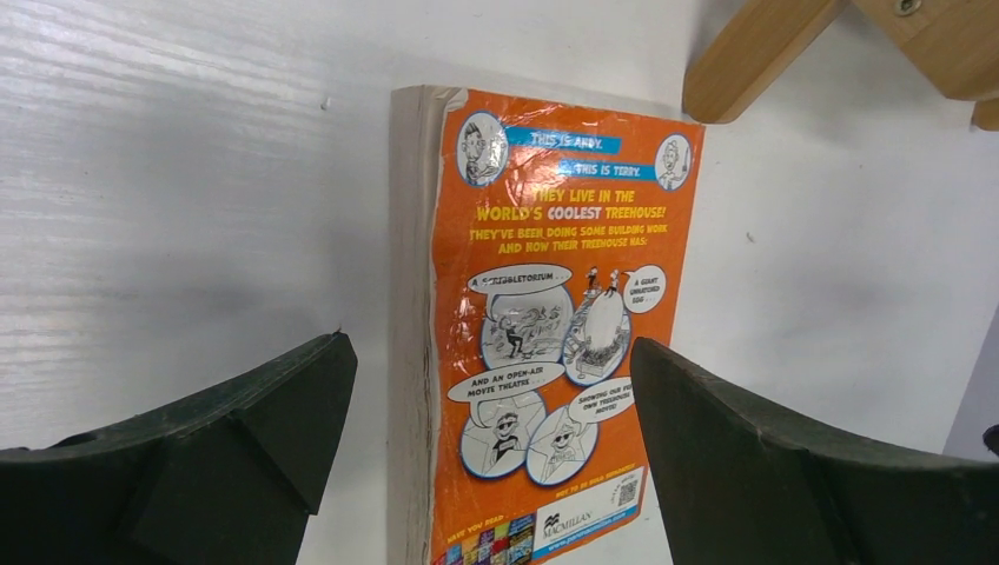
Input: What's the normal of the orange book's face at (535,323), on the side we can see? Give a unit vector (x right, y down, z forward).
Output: x=0.55, y=0.25, z=-0.80
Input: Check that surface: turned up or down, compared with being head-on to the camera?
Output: Down.
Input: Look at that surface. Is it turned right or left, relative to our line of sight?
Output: Right.
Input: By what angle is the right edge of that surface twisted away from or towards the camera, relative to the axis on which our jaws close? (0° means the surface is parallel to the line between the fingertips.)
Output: Away by 35 deg.
